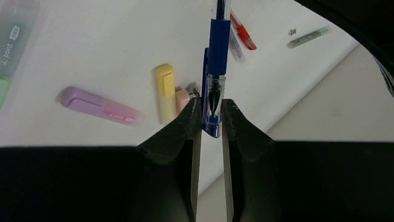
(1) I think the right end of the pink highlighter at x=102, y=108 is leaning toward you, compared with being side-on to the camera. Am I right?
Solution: nope
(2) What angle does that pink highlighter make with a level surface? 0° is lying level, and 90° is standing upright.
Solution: 2°
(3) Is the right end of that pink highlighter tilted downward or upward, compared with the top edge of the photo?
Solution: down
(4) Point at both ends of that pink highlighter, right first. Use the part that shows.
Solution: x=140, y=120 and x=61, y=95
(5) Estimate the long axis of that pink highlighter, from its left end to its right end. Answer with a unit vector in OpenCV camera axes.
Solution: (0.52, 0.24, 0.82)
